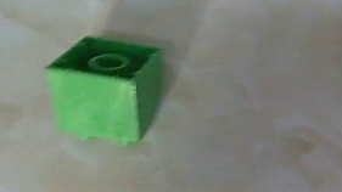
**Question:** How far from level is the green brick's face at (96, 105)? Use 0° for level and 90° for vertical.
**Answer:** 47 degrees

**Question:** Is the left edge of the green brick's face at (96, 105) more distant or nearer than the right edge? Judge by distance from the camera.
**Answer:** more distant

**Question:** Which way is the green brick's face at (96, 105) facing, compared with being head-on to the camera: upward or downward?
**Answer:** down

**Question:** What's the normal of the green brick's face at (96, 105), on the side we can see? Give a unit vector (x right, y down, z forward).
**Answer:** [-0.32, 0.51, -0.80]

